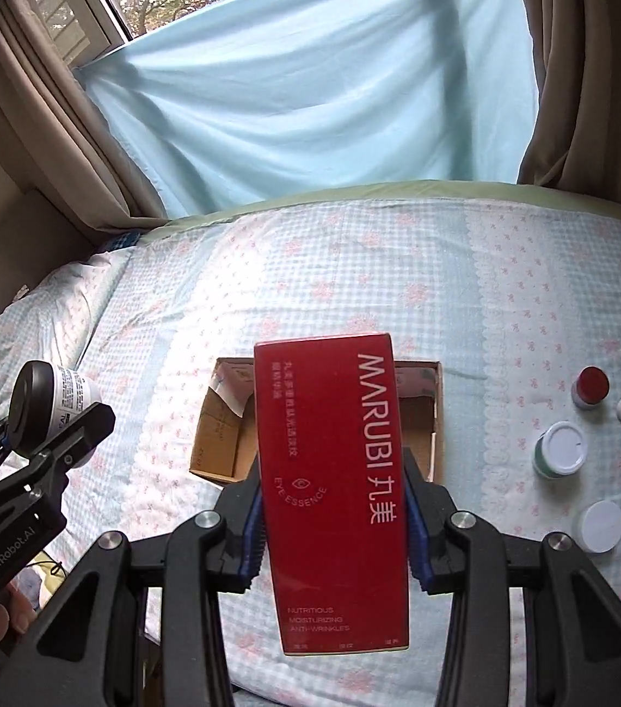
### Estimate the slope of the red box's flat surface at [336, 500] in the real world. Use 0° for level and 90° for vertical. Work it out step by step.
Normal (right, down, forward): x=-0.09, y=-0.25, z=-0.97
Up: x=-0.32, y=-0.47, z=-0.82
Result: 20 deg

